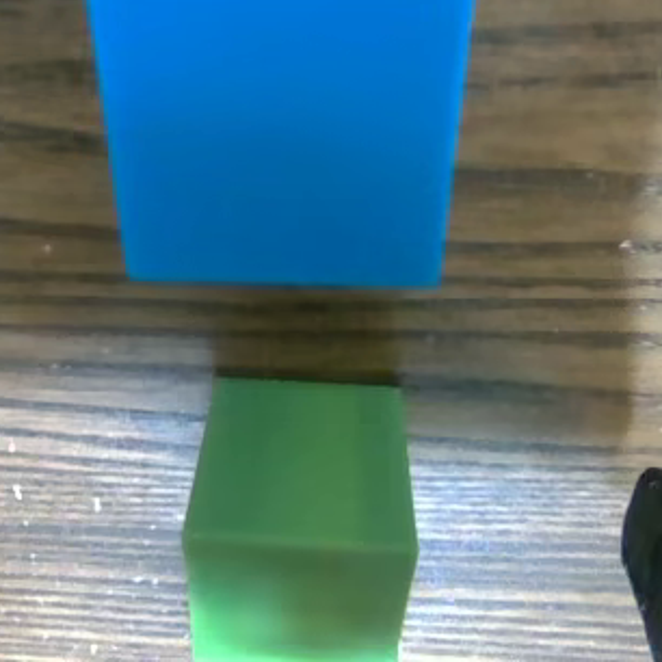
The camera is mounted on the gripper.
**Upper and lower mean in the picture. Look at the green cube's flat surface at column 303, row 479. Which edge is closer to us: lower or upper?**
The lower edge

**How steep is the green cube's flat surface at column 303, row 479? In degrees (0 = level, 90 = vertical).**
88 degrees

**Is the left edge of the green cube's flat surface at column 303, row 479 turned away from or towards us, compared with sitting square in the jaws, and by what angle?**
0 degrees

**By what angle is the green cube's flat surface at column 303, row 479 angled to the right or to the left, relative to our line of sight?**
To the right by 2 degrees

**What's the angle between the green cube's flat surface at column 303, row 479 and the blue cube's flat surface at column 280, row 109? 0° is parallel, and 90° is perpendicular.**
88 degrees

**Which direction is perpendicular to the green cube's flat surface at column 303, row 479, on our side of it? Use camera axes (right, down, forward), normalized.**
[0.05, -0.79, -0.61]

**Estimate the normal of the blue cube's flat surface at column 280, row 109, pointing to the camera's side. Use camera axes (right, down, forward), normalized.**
[-0.01, 0.58, -0.81]

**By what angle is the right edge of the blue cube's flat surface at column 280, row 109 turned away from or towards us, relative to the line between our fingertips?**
Towards us by 3 degrees

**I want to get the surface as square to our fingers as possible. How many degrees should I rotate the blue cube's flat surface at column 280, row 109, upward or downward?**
Turn it upward by 3 degrees

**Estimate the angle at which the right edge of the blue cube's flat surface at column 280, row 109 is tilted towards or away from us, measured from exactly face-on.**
Towards us by 4 degrees

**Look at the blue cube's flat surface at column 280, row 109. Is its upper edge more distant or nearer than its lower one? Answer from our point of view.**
Nearer

